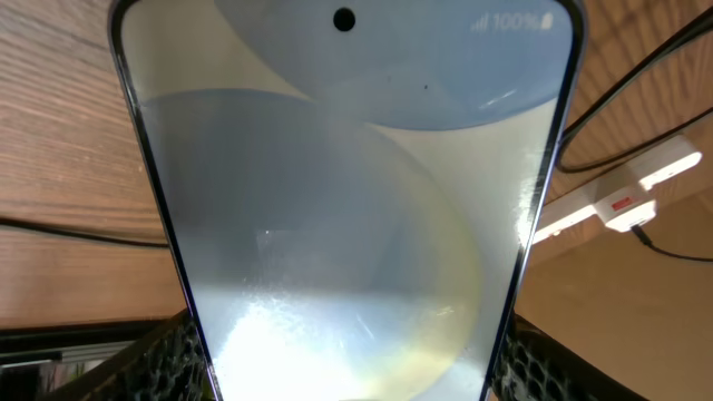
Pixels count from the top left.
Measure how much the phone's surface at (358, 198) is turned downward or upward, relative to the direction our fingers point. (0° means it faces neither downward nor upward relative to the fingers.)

1 degree down

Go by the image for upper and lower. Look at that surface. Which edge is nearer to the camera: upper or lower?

Upper

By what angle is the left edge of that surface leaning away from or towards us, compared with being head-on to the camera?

3 degrees away

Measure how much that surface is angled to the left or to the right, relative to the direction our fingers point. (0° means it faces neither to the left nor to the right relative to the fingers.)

2 degrees left

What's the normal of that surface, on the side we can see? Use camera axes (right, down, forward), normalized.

(-0.04, 0.45, -0.89)

